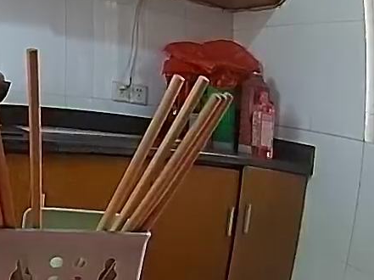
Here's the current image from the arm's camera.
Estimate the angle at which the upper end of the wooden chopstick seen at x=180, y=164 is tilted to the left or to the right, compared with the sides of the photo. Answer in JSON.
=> {"direction": "right", "degrees": 33}
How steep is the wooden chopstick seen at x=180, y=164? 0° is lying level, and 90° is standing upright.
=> 61°.
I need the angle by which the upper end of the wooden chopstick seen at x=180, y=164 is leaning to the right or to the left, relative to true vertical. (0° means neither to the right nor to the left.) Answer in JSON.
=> {"direction": "right", "degrees": 26}
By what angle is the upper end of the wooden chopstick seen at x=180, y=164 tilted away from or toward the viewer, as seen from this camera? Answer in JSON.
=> {"direction": "toward", "degrees": 17}
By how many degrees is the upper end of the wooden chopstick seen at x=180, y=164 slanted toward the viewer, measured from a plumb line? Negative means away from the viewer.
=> 14
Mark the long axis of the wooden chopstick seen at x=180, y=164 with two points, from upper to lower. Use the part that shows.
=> x=225, y=92 and x=133, y=235
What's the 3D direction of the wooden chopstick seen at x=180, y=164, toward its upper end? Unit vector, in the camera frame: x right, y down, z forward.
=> x=0.54, y=-0.81, z=-0.23
